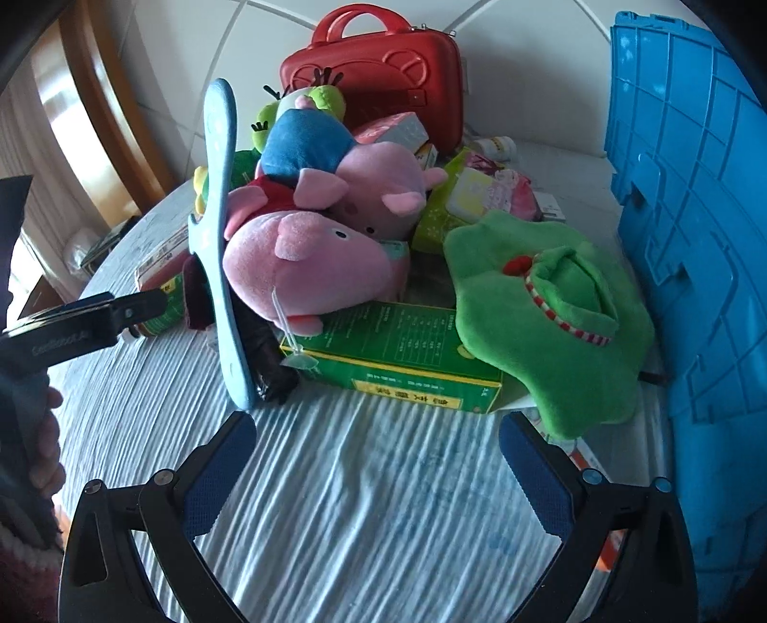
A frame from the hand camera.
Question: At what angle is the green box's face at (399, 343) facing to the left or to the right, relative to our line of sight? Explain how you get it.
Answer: Normal (right, down, forward): (-0.11, -0.61, -0.78)
Result: 5 degrees left

